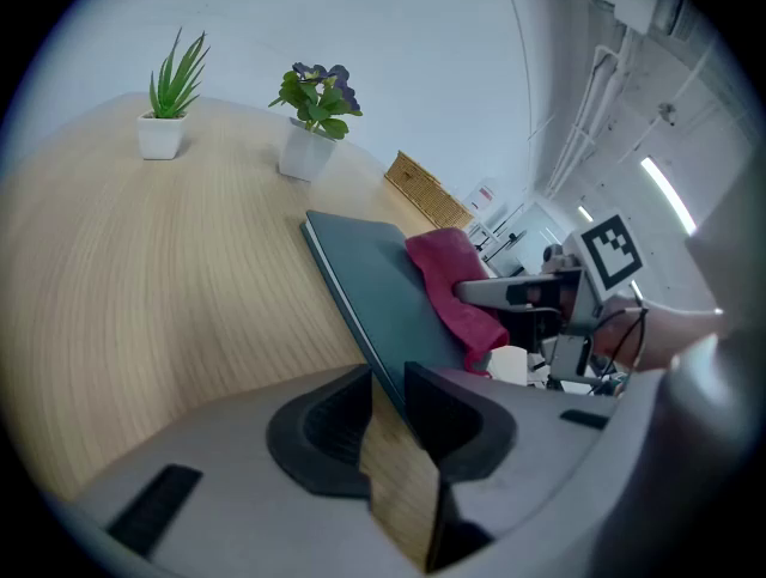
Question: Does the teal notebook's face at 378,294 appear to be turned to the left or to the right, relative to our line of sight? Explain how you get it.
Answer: Normal (right, down, forward): [0.55, -0.56, -0.62]
Result: To the right

